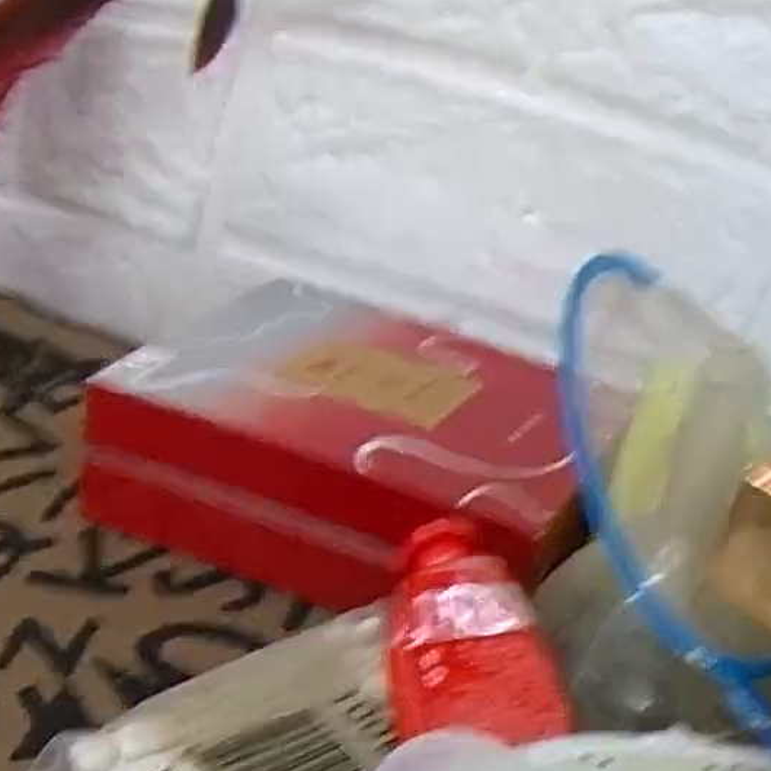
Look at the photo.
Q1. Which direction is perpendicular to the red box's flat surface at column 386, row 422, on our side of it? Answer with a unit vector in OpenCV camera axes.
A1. [0.17, -0.90, -0.41]

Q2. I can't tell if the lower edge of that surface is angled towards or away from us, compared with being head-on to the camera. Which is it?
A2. Towards us.

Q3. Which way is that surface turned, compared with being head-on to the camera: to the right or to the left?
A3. To the right.

